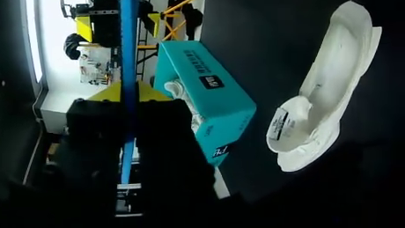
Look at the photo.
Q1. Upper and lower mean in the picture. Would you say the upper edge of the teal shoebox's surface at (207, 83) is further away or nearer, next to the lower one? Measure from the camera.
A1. further away

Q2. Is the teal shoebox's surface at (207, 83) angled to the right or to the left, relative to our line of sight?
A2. to the right

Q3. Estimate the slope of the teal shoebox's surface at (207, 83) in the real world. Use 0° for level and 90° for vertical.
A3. 90 deg

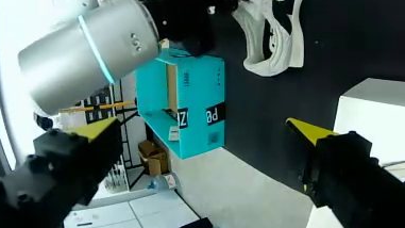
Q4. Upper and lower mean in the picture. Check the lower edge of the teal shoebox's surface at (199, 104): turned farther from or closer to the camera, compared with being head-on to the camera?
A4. farther from the camera

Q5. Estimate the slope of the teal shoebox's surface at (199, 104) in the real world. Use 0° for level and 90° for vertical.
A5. 89 deg

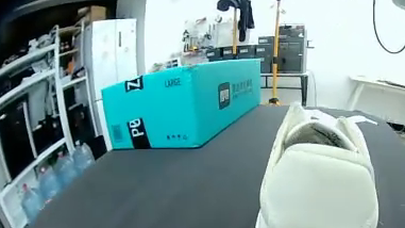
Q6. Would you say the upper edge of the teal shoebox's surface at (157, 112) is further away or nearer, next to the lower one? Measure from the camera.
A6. nearer

